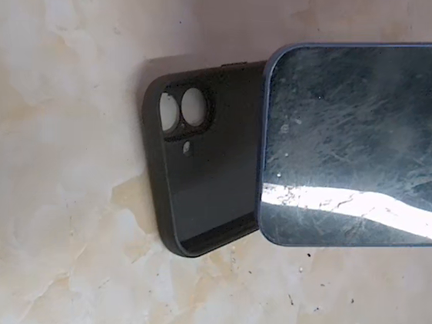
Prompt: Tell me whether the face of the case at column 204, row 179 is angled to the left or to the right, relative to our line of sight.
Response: to the right

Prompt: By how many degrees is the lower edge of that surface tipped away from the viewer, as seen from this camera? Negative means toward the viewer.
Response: -6

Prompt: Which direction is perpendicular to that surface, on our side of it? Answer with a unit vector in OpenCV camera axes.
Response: [0.73, -0.09, -0.68]

